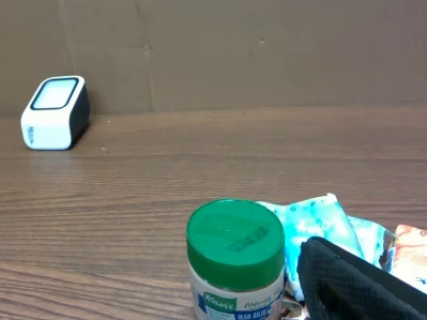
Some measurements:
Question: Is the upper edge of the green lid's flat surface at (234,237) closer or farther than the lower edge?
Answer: Farther

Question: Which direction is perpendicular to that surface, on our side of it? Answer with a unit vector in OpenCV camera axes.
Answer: (-0.04, -0.82, -0.57)

